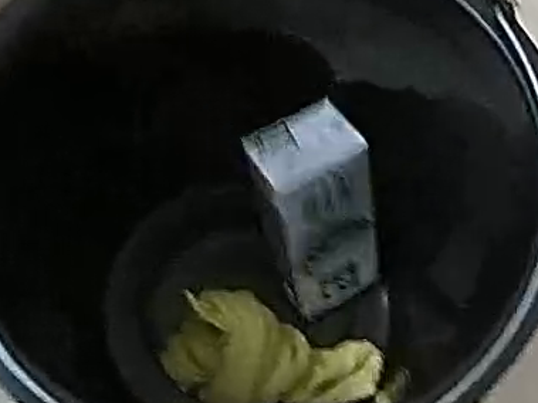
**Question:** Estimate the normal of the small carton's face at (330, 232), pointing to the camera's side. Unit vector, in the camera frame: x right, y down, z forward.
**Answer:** (0.45, 0.66, -0.60)

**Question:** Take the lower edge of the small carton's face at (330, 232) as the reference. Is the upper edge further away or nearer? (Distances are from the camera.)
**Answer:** nearer

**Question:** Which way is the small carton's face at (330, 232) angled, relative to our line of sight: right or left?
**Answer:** right

